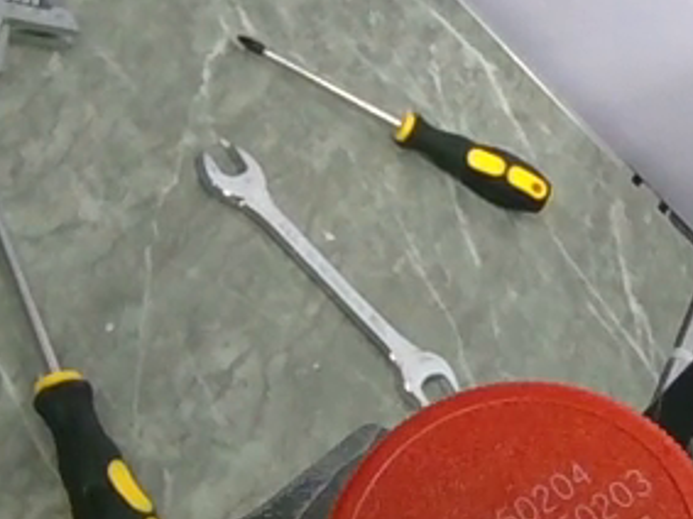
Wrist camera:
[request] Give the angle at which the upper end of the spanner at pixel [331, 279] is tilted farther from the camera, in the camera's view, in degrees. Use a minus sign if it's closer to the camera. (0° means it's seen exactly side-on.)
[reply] 0
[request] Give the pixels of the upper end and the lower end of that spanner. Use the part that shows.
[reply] [207, 150] and [448, 400]
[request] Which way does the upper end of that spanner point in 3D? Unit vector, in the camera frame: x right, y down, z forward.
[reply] x=-0.68, y=-0.73, z=0.01
